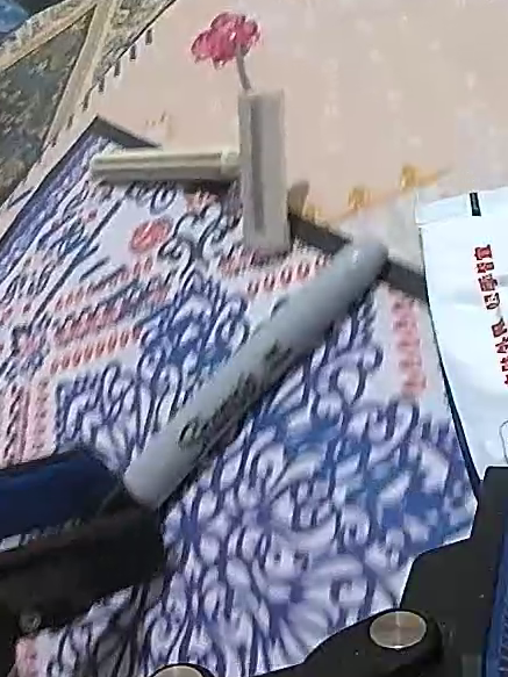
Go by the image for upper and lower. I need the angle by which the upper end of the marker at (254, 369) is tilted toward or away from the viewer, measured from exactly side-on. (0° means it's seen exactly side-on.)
toward by 2°
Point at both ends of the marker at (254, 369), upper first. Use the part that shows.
(382, 244) and (133, 498)
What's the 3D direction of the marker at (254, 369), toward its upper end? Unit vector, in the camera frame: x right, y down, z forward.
[0.72, -0.70, 0.00]
